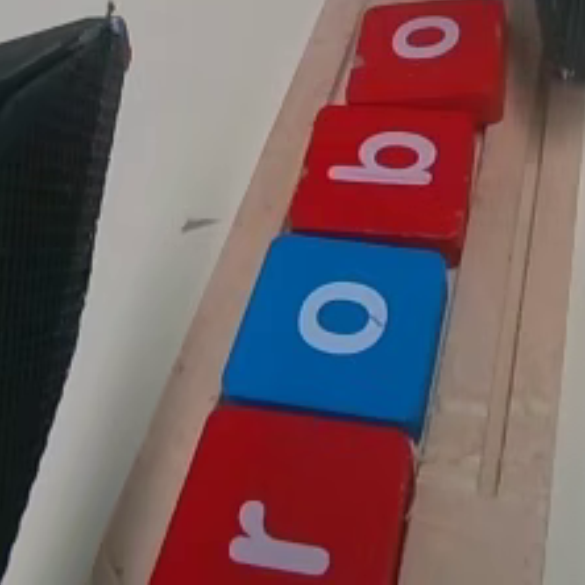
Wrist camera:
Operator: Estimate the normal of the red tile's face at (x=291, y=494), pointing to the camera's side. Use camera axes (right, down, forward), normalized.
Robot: x=-0.13, y=-0.58, z=-0.80
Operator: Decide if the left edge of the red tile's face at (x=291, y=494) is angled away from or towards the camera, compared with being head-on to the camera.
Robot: away
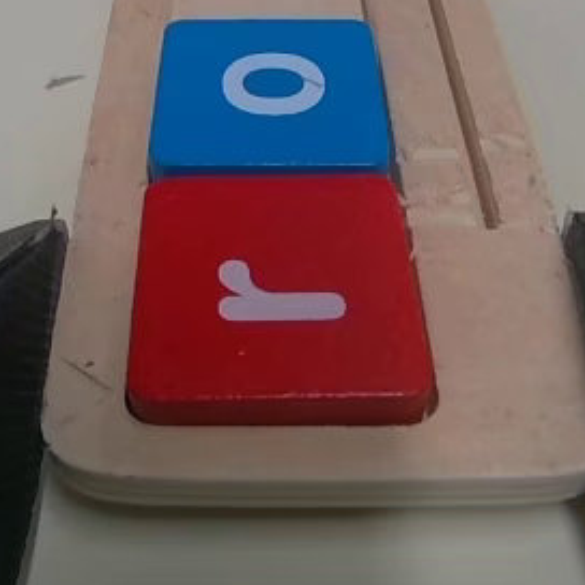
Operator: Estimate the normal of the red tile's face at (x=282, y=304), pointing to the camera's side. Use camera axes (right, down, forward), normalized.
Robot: x=0.00, y=-0.61, z=-0.79
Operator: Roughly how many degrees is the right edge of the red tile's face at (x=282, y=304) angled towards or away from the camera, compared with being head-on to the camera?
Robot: 0 degrees
